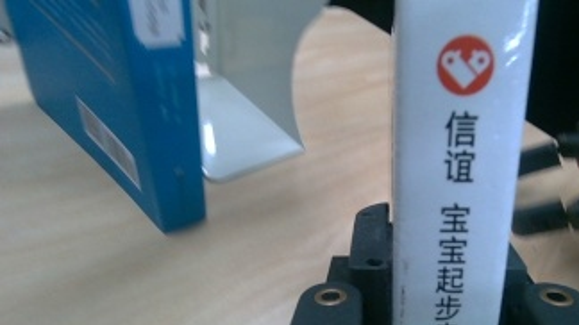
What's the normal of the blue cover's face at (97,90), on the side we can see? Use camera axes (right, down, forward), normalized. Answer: x=-0.76, y=0.34, z=-0.56
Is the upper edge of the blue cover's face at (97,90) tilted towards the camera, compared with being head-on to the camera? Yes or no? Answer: yes
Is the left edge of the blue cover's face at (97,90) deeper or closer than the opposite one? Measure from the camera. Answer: deeper
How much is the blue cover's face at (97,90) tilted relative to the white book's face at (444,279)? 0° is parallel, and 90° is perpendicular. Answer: 38 degrees
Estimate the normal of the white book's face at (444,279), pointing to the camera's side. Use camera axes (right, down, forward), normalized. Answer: x=-0.27, y=0.17, z=-0.95
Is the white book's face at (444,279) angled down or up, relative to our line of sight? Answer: down
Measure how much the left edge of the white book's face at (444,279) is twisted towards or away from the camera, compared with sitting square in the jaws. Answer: 3 degrees away from the camera
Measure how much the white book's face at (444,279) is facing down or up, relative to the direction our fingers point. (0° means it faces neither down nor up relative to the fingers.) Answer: 0 degrees
